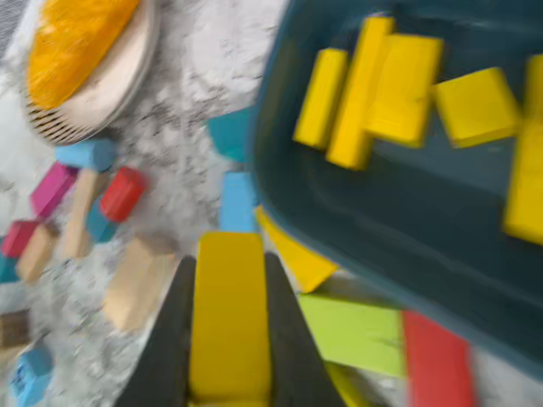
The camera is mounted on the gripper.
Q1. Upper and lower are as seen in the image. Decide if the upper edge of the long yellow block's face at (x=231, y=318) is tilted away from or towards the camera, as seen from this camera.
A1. Away.

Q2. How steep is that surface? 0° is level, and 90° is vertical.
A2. 47 degrees.

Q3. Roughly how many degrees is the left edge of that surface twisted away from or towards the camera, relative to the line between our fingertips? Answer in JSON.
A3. {"direction": "towards", "degrees": 3}

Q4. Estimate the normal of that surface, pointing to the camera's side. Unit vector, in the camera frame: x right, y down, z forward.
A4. x=0.13, y=-0.59, z=-0.80

